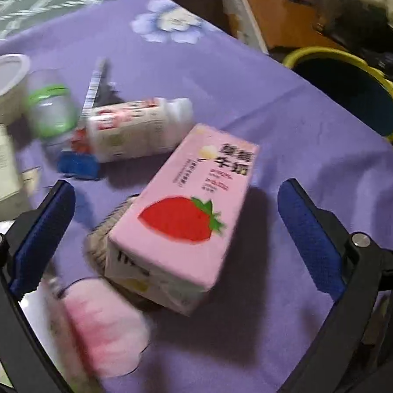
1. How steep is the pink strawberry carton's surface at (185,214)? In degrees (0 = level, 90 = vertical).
14 degrees
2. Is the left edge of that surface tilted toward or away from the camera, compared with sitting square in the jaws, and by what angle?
toward by 6 degrees
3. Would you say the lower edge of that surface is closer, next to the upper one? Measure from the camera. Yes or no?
yes
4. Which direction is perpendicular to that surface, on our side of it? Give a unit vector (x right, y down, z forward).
[0.18, -0.60, -0.78]
